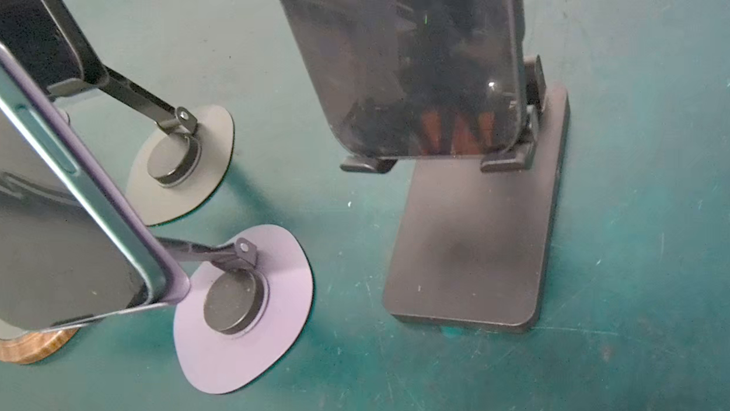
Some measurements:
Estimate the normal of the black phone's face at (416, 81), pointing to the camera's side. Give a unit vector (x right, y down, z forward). x=-0.46, y=0.48, z=-0.75
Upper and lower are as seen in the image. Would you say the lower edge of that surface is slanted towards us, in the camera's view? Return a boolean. False
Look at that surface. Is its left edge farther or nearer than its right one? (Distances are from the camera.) Farther.
